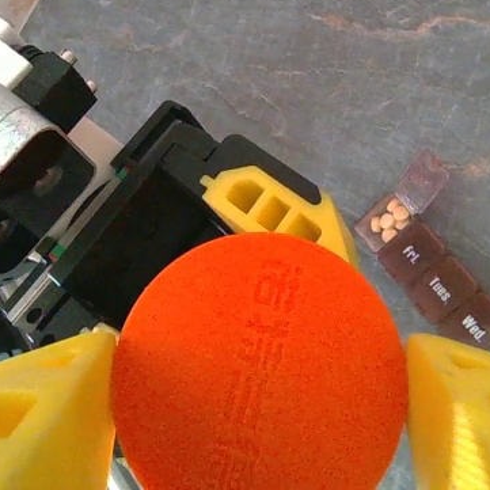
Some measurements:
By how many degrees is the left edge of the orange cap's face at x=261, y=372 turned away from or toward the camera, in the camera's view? 3 degrees toward
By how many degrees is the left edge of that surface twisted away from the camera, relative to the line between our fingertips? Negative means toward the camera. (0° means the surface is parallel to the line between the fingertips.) -4
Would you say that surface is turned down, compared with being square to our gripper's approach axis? No
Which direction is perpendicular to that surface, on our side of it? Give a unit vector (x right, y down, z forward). [0.03, -0.14, -0.99]
